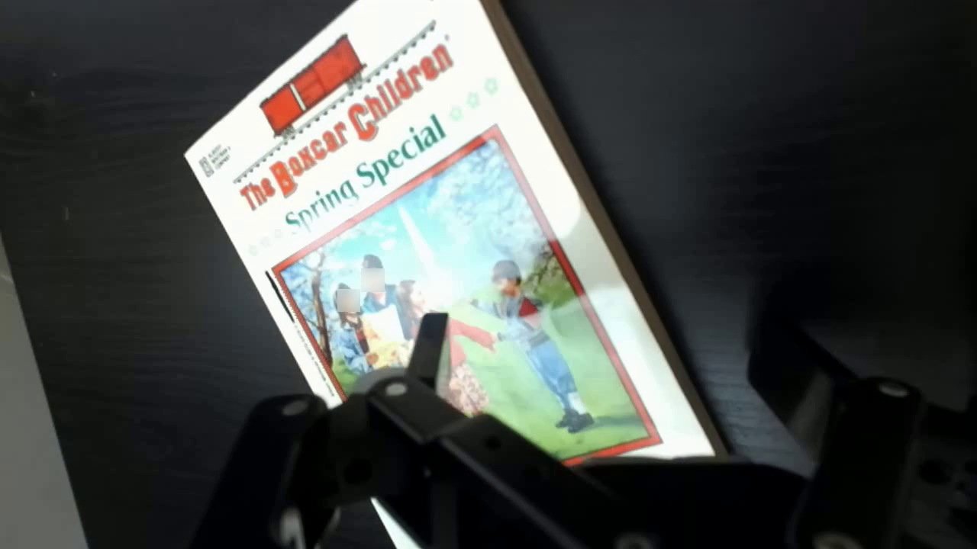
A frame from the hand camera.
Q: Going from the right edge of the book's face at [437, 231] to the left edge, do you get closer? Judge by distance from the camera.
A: No
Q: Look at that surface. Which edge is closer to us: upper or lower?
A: The upper edge
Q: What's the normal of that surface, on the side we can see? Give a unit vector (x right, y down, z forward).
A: x=-0.35, y=0.24, z=-0.90
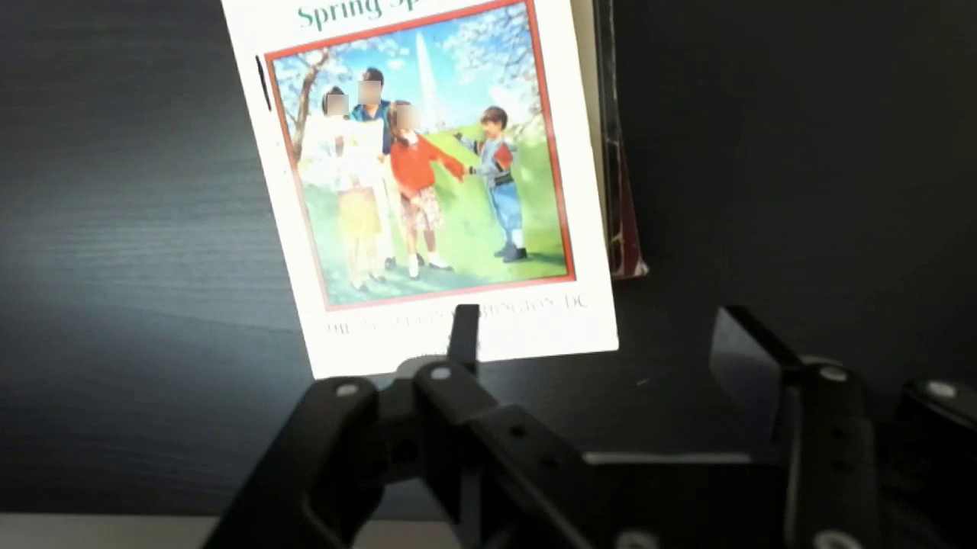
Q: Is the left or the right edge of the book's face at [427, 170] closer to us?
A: The right edge
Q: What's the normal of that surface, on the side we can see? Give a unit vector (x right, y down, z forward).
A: x=-0.13, y=0.25, z=-0.96
